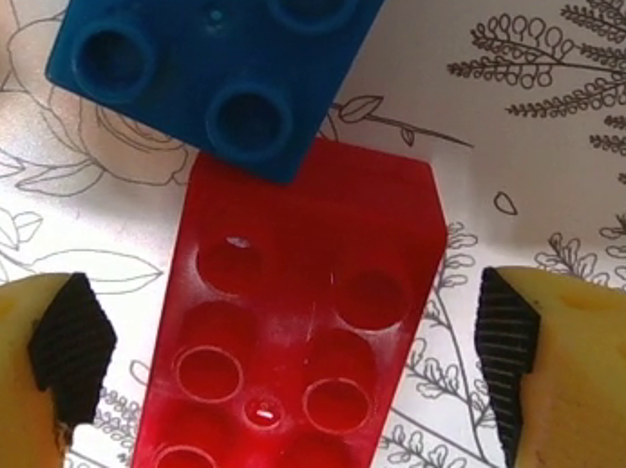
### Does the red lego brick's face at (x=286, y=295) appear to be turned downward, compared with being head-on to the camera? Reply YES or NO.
YES

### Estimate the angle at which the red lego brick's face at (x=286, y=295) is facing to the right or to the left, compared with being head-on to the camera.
to the left by 6 degrees

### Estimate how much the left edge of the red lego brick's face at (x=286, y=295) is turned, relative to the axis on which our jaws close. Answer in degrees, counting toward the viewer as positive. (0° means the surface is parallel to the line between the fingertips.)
-6

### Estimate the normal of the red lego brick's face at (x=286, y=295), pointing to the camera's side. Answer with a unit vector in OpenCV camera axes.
(-0.06, 0.55, -0.83)

